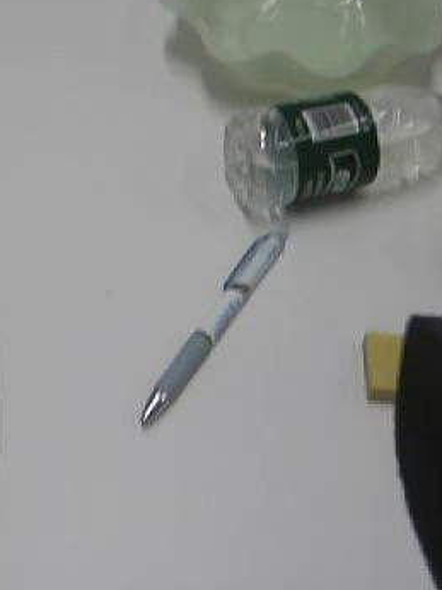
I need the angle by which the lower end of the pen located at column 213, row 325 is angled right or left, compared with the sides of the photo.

35° left

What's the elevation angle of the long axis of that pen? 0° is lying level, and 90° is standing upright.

1°

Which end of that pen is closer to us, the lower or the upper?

lower

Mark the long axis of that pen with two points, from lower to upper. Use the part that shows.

column 142, row 426 and column 281, row 229

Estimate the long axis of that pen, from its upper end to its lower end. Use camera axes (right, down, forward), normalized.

x=-0.49, y=0.66, z=-0.57

